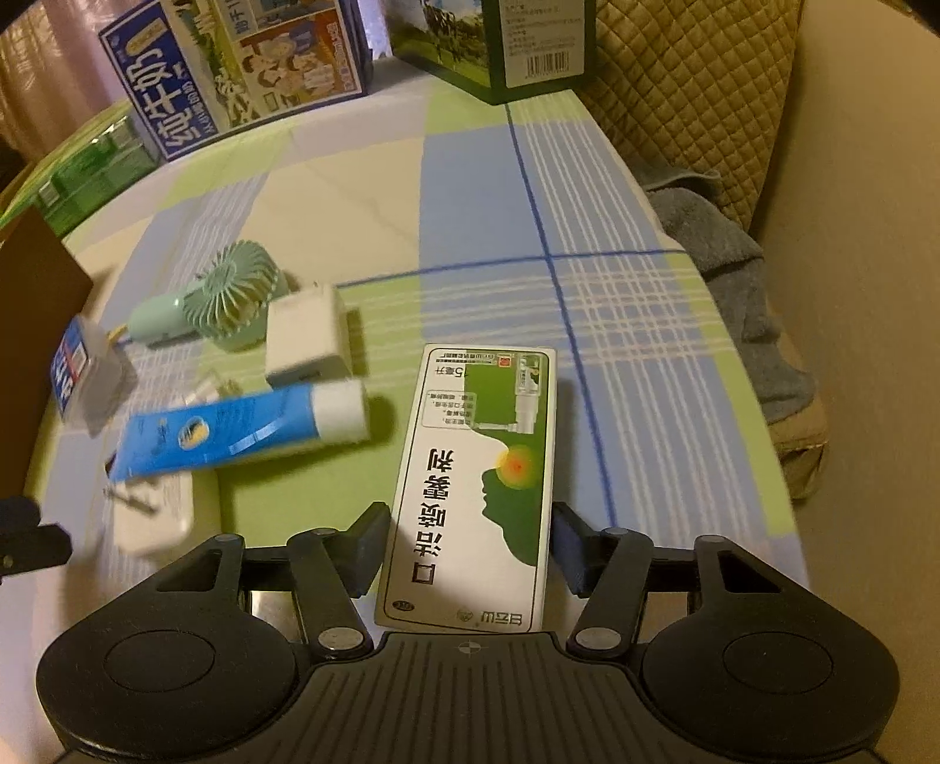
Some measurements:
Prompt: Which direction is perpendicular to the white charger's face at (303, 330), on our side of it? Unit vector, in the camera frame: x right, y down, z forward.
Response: x=-0.10, y=-0.51, z=-0.85

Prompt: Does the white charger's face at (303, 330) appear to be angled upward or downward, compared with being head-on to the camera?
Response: up

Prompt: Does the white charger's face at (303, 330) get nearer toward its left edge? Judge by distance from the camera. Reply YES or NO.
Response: NO

